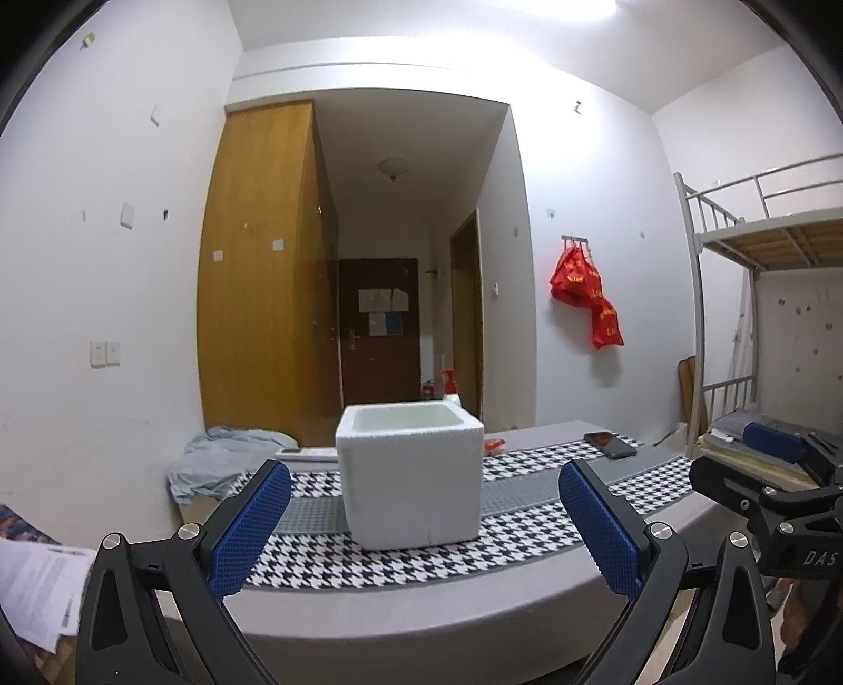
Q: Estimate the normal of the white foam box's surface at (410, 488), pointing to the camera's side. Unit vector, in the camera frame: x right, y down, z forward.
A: (0.15, 0.01, -0.99)
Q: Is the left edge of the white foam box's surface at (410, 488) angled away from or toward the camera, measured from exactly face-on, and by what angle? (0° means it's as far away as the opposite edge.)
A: 8 deg toward
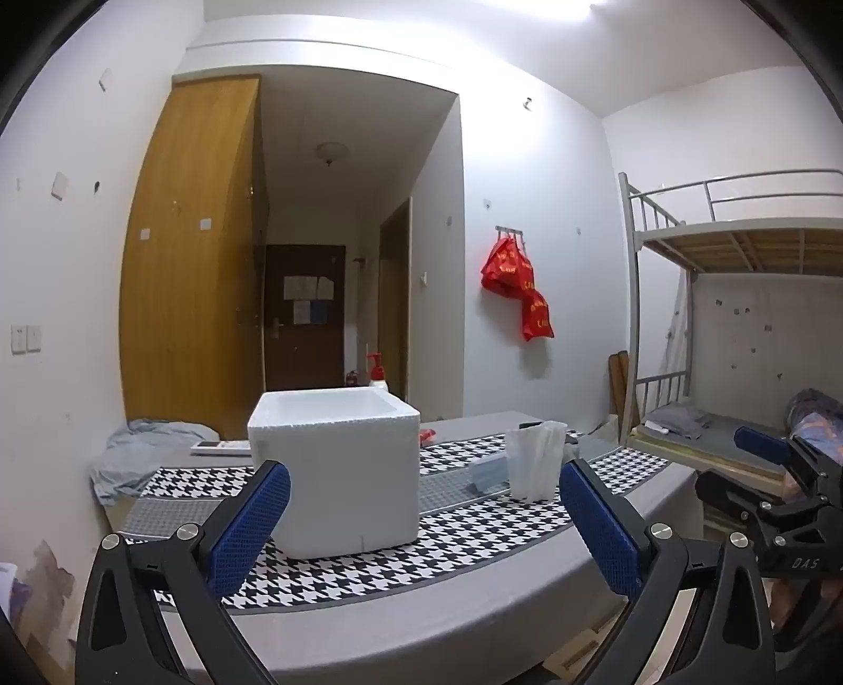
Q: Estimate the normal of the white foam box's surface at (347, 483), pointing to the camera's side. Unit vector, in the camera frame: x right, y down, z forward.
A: (0.38, 0.04, -0.92)
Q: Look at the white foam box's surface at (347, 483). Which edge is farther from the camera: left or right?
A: Right
